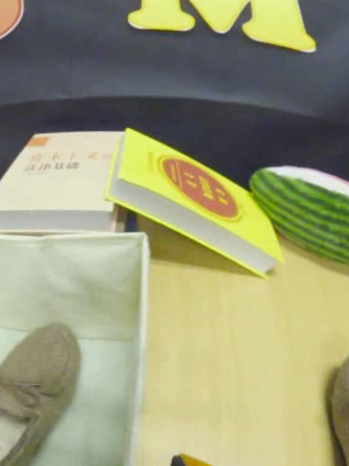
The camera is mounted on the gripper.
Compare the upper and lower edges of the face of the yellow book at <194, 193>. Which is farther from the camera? Upper
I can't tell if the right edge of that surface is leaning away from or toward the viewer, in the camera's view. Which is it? Away
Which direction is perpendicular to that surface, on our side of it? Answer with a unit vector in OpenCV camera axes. x=0.58, y=-0.64, z=-0.51
